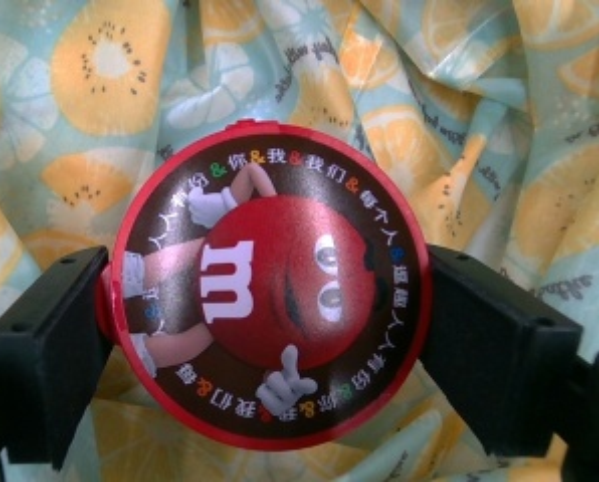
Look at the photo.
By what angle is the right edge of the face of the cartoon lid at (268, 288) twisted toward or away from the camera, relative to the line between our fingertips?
Away by 1°.
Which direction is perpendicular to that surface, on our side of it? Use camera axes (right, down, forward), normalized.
[0.19, 0.00, -0.98]
